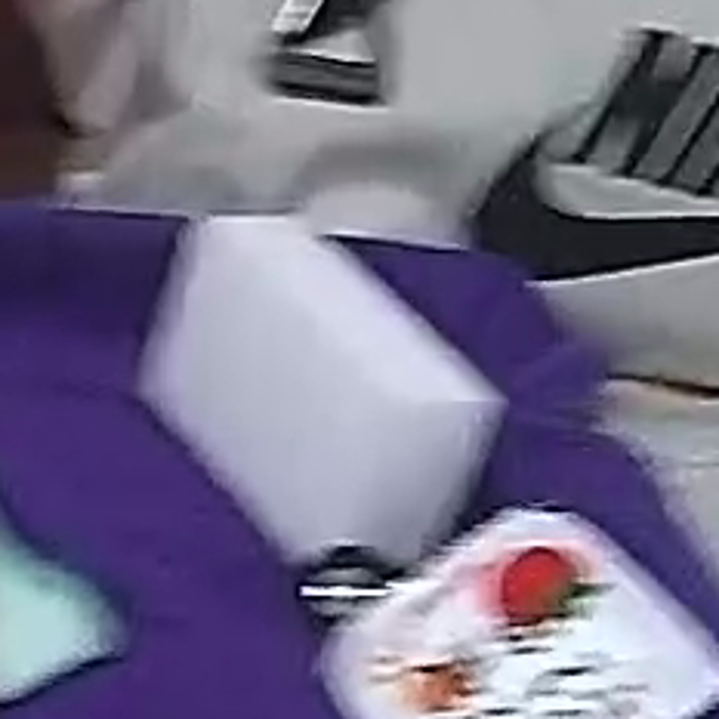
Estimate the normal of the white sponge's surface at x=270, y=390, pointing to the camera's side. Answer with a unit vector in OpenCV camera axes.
[-0.74, 0.02, -0.67]
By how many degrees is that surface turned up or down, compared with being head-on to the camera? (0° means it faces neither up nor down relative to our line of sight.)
down by 3 degrees
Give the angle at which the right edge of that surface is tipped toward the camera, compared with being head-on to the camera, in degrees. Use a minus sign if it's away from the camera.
50
